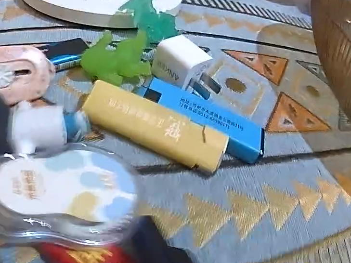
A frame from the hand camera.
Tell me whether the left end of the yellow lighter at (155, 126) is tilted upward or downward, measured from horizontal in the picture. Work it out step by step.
Ends: left (87, 95); right (221, 159)
Result: upward

